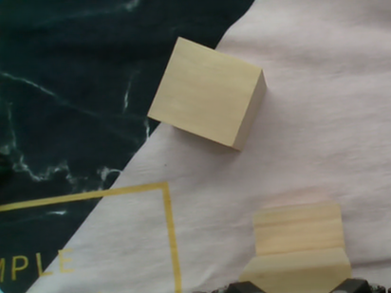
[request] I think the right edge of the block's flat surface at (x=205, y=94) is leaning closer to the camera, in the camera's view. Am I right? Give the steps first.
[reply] Normal (right, down, forward): (-0.20, -0.09, -0.98)
Result: Yes
